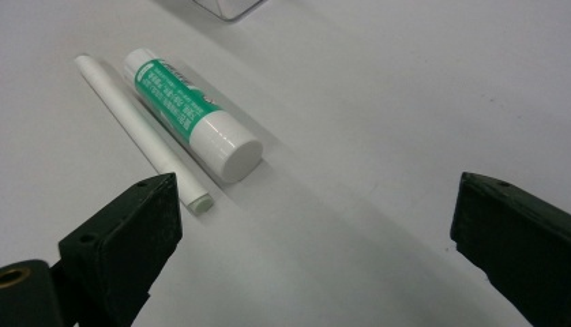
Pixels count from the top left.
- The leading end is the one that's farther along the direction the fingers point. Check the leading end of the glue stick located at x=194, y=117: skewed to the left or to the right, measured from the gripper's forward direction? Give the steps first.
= Ends: left x=127, y=56; right x=251, y=170
Axis, right to left (right, down, forward): (-0.71, -0.60, 0.37)
Fingers: (0.00, -0.30, 0.96)
Result: left
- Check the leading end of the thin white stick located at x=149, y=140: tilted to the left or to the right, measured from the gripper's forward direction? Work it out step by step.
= Ends: upper x=77, y=56; lower x=208, y=208
Axis, lower to upper (right, down, forward): (-0.68, -0.61, 0.41)
Fingers: (0.00, -0.30, 0.96)
Result: left
